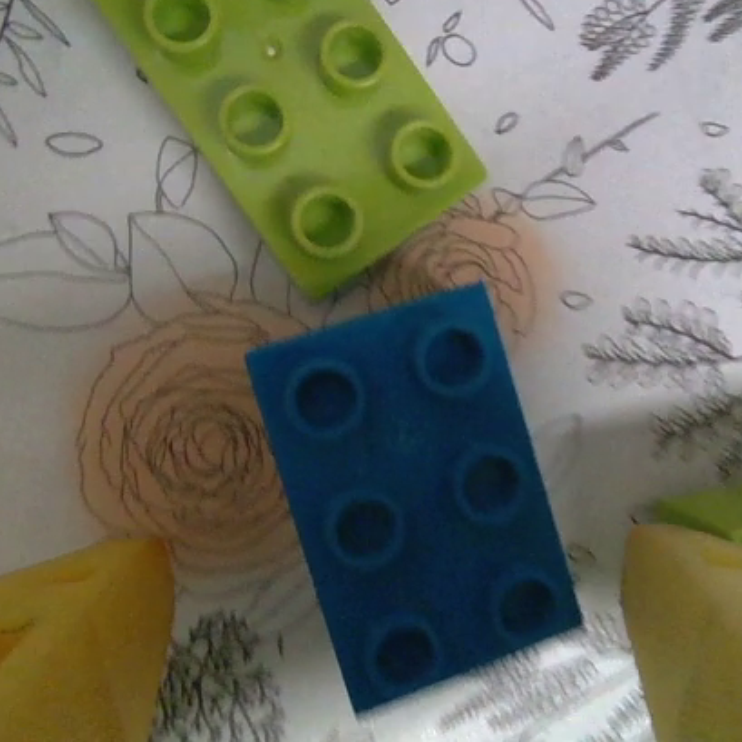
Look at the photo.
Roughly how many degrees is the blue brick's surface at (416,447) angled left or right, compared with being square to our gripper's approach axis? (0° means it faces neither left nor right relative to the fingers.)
10 deg right.
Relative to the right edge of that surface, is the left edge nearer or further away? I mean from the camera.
Nearer.
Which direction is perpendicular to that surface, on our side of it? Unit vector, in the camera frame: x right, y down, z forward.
x=0.11, y=0.02, z=-0.99
